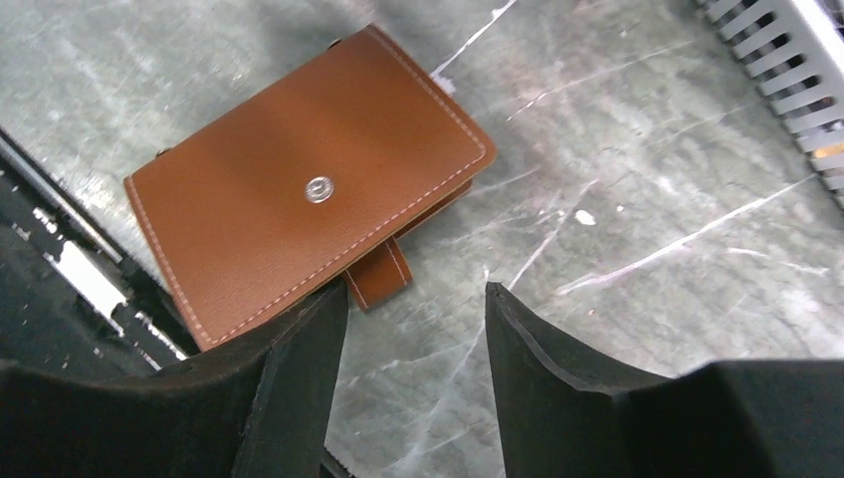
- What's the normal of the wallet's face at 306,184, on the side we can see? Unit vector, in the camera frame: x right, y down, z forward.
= x=-0.10, y=-0.30, z=-0.95
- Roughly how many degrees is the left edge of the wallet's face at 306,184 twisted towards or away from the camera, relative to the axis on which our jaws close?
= 4° away from the camera
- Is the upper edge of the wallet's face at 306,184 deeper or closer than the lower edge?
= Deeper
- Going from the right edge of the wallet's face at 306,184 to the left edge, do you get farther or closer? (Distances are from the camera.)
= Farther
